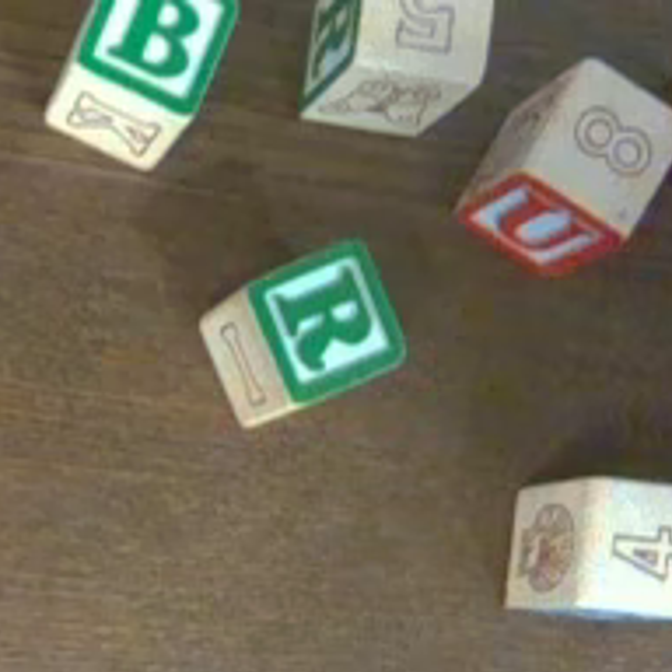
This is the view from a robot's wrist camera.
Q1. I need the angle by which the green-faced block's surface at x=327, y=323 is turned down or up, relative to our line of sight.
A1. 13 degrees up

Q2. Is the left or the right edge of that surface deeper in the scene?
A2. the right edge

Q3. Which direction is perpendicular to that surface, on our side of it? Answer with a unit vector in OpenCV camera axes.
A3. x=0.42, y=-0.20, z=-0.88

